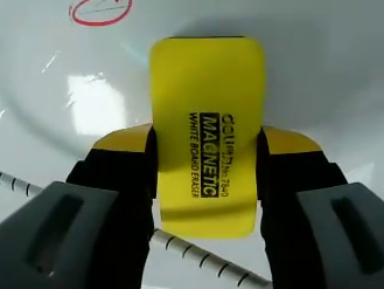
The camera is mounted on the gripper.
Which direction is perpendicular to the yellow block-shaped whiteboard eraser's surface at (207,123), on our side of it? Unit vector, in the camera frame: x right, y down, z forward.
x=-0.06, y=0.39, z=-0.92

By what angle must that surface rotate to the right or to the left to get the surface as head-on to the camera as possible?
0°

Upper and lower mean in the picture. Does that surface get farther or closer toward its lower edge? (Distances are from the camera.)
Farther

